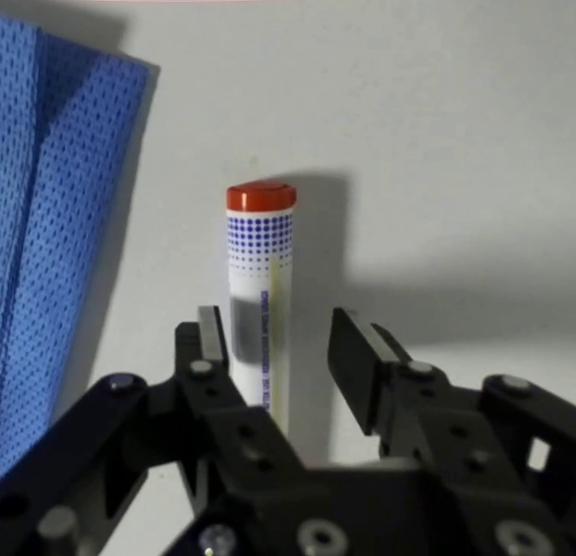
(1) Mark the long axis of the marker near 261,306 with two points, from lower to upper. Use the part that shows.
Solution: 266,433 and 256,181
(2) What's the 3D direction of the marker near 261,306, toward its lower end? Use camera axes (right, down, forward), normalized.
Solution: [0.02, 0.95, 0.33]
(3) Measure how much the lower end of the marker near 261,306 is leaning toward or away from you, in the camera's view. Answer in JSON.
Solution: {"direction": "away", "degrees": 23}
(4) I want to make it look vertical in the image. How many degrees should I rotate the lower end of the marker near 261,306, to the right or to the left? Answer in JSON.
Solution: {"turn": "left", "degrees": 2}
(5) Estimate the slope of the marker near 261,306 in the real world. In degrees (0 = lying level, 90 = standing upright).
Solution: 3°.
